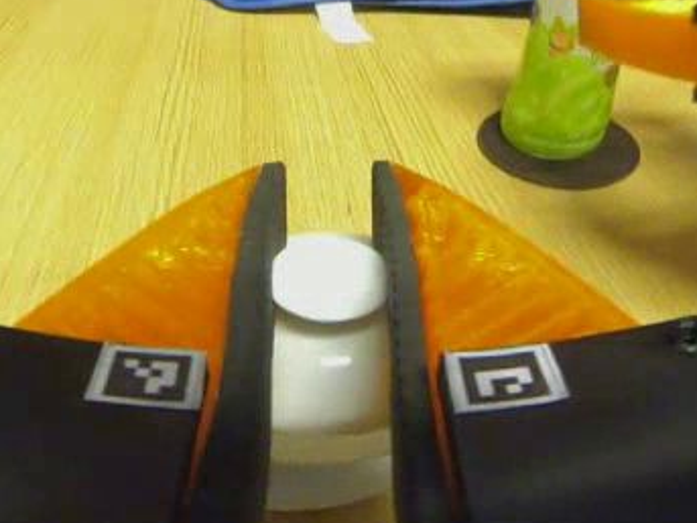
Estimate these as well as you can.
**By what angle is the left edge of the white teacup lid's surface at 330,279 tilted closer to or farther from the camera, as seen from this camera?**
closer by 3 deg

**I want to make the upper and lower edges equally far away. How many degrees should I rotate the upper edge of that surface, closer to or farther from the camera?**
turn it closer to the camera by 37 deg

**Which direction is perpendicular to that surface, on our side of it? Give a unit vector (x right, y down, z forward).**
[0.05, -0.63, -0.78]

